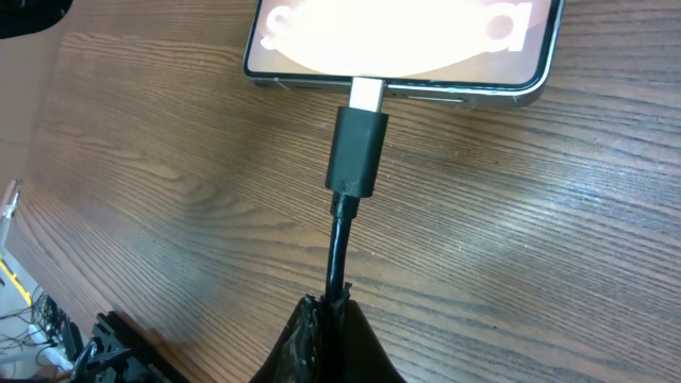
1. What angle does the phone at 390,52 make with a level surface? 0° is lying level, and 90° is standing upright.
7 degrees
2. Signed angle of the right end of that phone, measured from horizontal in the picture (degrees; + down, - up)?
3
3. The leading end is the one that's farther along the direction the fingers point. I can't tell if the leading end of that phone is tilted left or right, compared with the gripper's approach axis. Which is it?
left
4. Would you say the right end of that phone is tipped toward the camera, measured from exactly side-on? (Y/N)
Y
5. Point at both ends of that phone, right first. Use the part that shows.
551,62 and 242,44
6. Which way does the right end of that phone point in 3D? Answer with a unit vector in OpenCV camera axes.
[0.90, 0.21, -0.39]
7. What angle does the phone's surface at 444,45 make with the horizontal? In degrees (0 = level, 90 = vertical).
9 degrees
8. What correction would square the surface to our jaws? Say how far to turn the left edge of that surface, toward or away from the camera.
turn it 22 degrees toward the camera
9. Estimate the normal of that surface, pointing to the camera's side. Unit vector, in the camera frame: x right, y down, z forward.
[-0.37, -0.02, -0.93]
